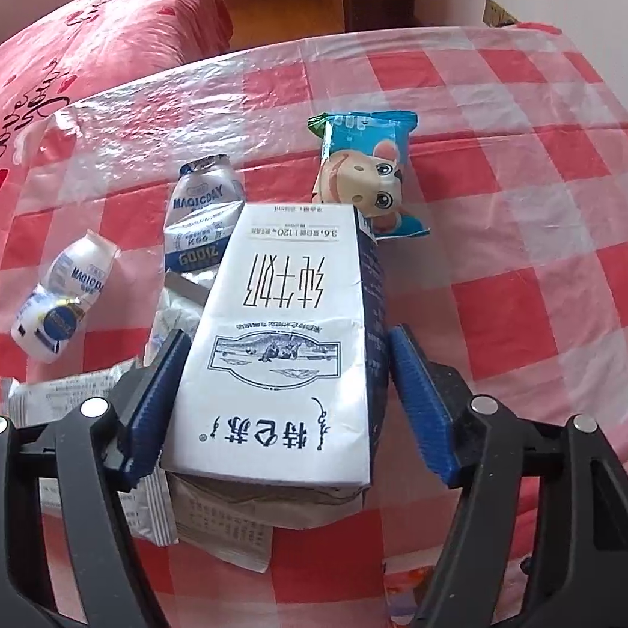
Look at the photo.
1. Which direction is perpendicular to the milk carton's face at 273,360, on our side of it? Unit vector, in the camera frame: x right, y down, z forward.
x=-0.03, y=-0.56, z=-0.83
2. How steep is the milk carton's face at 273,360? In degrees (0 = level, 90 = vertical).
17°
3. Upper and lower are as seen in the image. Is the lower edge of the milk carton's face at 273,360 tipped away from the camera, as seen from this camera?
no
